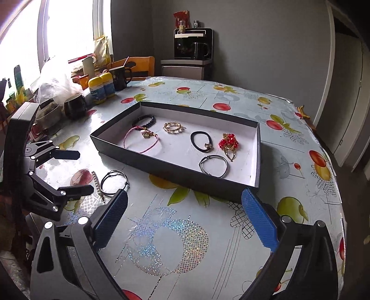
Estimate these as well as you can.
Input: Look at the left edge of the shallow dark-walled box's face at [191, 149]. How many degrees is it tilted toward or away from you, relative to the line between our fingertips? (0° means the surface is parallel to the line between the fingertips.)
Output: 1 degree away from me
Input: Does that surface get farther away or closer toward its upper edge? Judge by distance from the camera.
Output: farther away
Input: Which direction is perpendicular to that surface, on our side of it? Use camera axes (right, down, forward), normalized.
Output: (-0.01, -0.75, -0.66)
